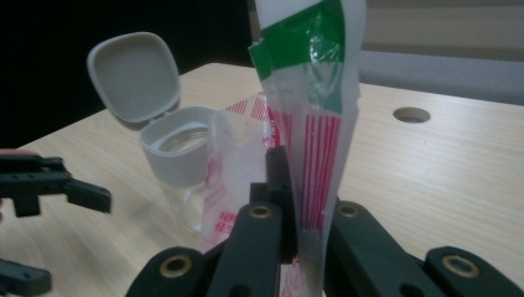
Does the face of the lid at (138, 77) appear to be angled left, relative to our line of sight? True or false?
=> False.
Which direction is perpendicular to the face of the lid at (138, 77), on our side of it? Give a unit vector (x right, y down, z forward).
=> x=0.76, y=0.26, z=-0.60
